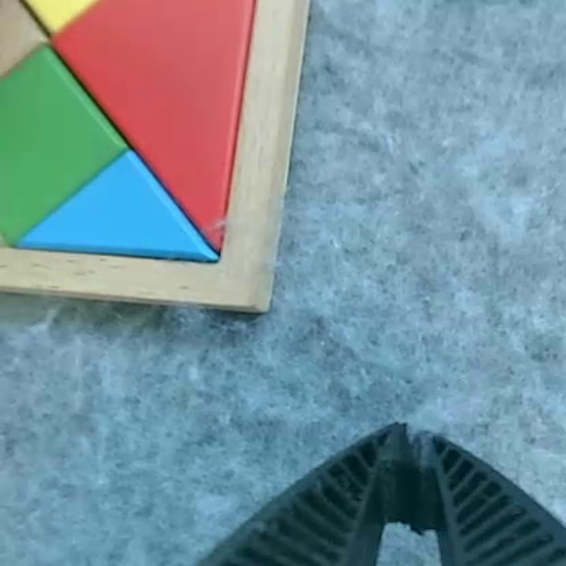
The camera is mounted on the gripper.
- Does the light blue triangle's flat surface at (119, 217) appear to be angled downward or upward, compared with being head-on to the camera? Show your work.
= Normal (right, down, forward): x=-0.32, y=-0.18, z=-0.93
Result: Upward
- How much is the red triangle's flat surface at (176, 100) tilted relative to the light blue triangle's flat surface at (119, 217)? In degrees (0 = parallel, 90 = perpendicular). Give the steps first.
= Normal (right, down, forward): x=-0.30, y=-0.21, z=-0.93
Other normal: x=-0.32, y=-0.18, z=-0.93
Result: 2 degrees
